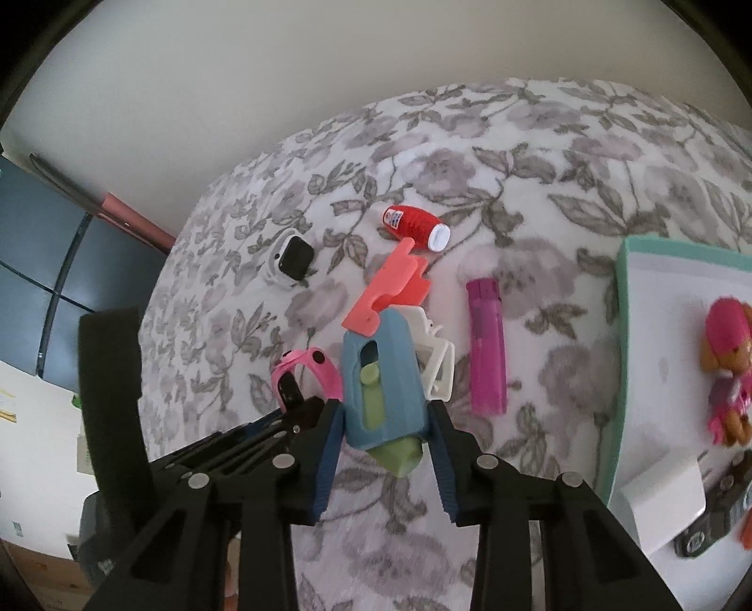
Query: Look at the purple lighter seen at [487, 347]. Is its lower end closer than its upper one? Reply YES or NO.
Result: YES
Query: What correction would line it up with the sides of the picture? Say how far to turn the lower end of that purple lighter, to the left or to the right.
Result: Turn it left by 3 deg
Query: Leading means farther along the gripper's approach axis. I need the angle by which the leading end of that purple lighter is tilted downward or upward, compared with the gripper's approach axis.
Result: Up by 58 deg
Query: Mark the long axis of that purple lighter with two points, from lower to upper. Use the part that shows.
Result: [488, 416] and [482, 278]
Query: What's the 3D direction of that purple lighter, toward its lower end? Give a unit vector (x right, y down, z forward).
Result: [-0.06, 0.92, -0.39]
